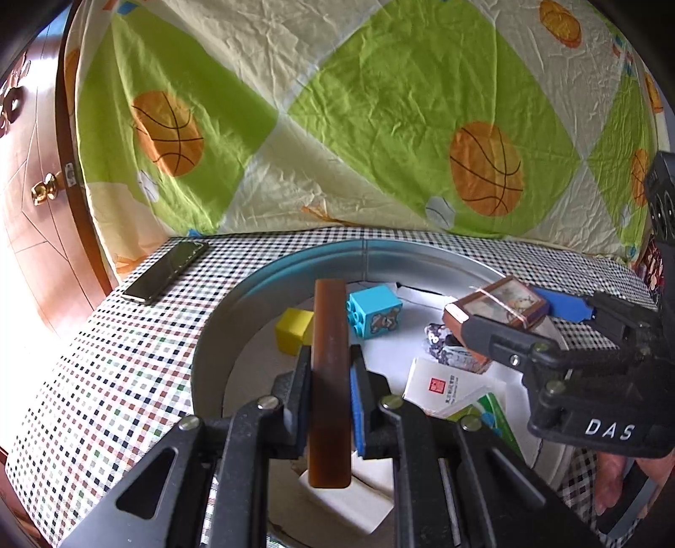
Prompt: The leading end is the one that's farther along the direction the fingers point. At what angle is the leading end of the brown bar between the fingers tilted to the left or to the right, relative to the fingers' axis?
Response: 1 deg to the right

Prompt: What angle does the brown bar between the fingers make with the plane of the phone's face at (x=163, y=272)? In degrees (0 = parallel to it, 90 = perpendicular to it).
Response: 12 deg

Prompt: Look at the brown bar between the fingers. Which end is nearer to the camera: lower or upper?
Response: The lower end

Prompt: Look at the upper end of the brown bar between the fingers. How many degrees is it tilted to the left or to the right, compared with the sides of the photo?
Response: 0 deg

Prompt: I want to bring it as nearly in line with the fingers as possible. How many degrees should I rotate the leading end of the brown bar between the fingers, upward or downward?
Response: Turn it 35 deg downward

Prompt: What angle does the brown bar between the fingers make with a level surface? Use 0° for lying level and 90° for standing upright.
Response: 14 deg

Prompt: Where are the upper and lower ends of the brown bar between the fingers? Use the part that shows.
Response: (x=332, y=279) and (x=330, y=488)

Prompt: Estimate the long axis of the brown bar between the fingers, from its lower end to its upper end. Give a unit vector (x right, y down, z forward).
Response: [-0.01, -0.73, 0.68]

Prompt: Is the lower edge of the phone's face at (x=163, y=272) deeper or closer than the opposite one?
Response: Closer

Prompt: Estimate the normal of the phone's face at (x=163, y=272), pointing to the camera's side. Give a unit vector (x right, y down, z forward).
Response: [-0.01, -0.82, -0.57]

